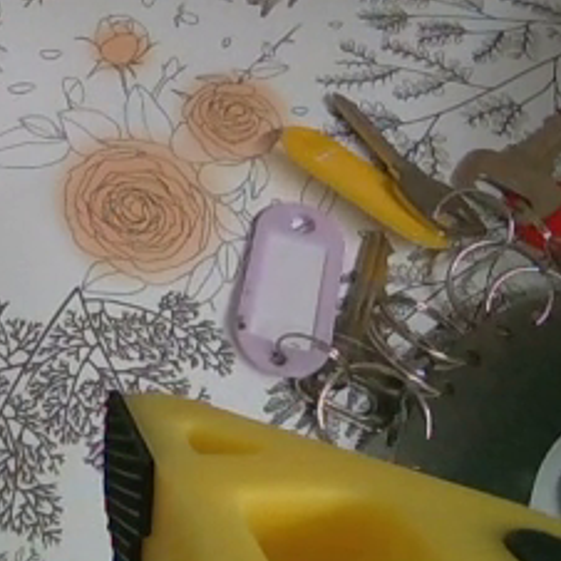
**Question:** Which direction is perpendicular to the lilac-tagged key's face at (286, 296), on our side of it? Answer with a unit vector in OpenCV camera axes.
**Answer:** [0.27, -0.49, -0.83]

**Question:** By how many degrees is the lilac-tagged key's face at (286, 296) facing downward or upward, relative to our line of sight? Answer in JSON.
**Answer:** {"direction": "up", "degrees": 30}

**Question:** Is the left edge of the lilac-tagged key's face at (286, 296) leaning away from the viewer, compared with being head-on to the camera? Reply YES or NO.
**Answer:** NO

